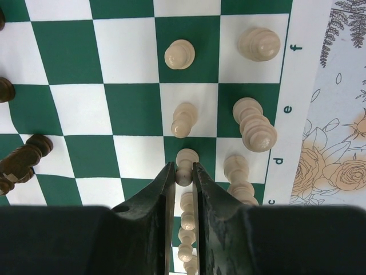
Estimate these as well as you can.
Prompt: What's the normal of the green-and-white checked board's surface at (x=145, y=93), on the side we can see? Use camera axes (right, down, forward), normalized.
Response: (-0.10, 0.42, -0.90)

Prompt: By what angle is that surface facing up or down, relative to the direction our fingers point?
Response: 24° up

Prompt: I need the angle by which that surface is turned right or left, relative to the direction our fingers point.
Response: 6° left

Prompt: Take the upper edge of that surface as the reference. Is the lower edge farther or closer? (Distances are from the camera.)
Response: farther

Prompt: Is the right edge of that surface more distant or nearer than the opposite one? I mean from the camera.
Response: nearer

